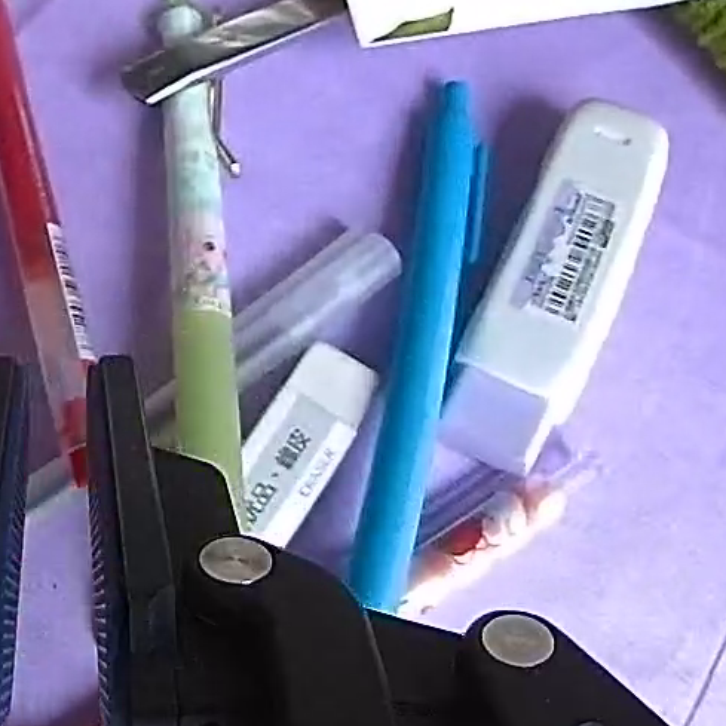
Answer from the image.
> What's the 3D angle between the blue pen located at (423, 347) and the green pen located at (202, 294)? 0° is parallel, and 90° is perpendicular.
19 deg
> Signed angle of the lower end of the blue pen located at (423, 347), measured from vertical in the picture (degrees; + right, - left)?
-10
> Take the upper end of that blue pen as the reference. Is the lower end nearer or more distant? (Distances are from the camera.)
nearer
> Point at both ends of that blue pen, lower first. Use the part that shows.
(365, 608) and (460, 81)
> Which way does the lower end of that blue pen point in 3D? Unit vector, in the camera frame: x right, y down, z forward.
(-0.19, 0.88, -0.43)
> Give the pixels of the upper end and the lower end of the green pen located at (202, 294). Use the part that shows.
(188, 85) and (211, 504)
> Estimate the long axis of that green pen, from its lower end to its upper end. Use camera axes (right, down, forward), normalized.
(-0.14, -0.92, 0.38)
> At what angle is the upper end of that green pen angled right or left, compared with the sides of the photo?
3 deg left
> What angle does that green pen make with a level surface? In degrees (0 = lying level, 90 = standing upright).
6 deg
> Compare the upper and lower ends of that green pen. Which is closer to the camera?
lower
